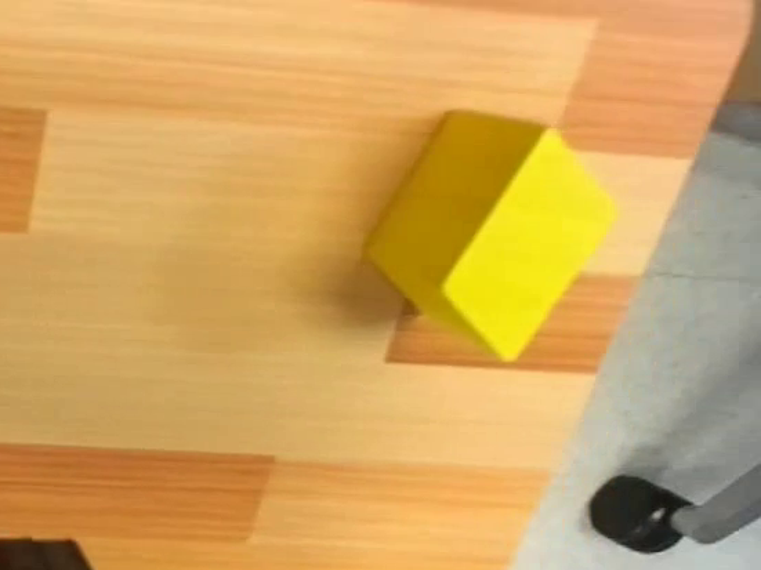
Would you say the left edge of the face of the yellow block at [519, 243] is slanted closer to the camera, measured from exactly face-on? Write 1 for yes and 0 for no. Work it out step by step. Normal (right, down, forward): x=0.43, y=0.20, z=-0.88
Result: 1
